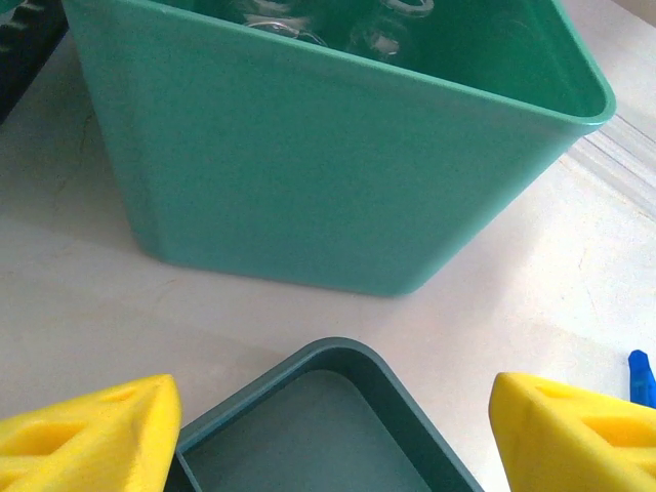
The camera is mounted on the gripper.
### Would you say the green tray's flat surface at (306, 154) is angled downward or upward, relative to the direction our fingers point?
down

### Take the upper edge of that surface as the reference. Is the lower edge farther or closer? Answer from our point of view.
farther

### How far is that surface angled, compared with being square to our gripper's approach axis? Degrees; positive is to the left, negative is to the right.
3

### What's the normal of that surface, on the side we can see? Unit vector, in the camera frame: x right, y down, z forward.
[-0.03, 0.85, -0.52]

